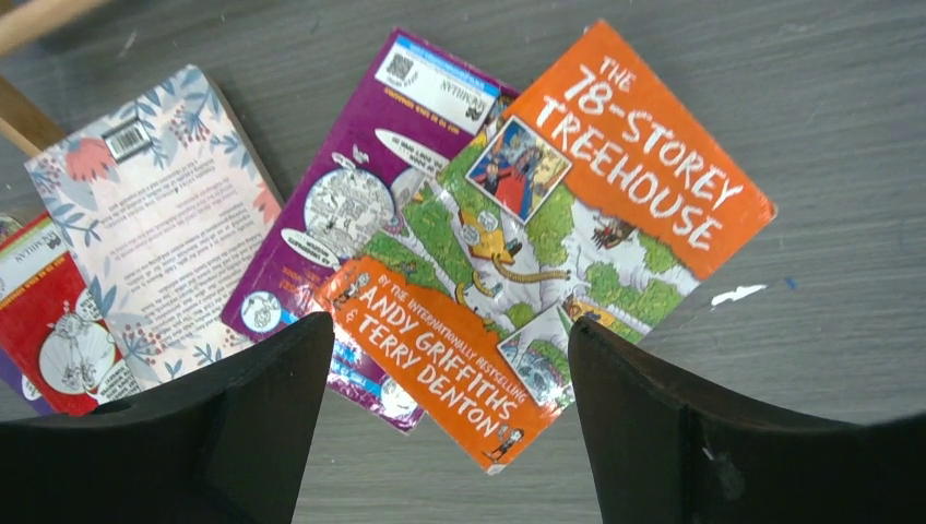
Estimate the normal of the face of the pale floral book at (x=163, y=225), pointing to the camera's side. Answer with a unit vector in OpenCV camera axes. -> x=0.03, y=-0.13, z=-0.99
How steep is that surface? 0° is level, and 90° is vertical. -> 17°
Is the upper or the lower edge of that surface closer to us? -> lower
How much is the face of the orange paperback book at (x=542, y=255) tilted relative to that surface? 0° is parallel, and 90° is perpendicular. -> 11°
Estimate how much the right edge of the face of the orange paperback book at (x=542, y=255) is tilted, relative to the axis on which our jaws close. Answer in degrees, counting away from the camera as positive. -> 1
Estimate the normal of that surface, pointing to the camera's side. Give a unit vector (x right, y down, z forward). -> x=0.04, y=0.06, z=-1.00
